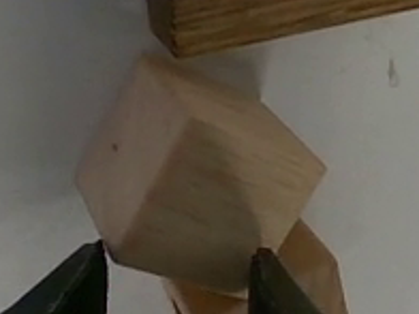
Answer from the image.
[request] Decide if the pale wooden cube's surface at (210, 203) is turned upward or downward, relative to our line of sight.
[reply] Downward.
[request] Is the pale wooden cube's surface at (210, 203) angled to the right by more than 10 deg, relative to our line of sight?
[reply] Yep.
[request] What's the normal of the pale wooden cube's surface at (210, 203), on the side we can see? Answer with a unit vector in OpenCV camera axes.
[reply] (0.28, 0.39, -0.88)
